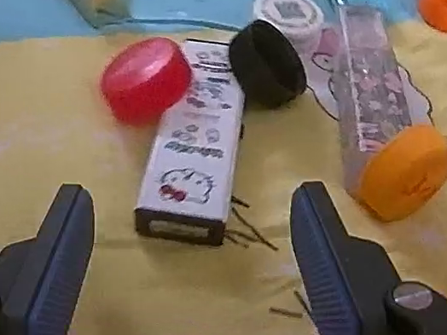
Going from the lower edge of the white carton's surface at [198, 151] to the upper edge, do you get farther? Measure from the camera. Yes
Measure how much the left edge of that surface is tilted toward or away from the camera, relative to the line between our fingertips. Toward by 1 deg
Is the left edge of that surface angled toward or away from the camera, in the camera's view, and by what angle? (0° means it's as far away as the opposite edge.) Toward by 3 deg
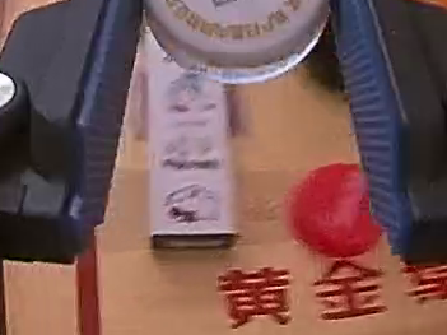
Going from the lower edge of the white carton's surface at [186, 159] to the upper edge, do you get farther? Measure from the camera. Yes
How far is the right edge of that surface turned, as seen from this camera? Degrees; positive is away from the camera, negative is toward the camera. 5
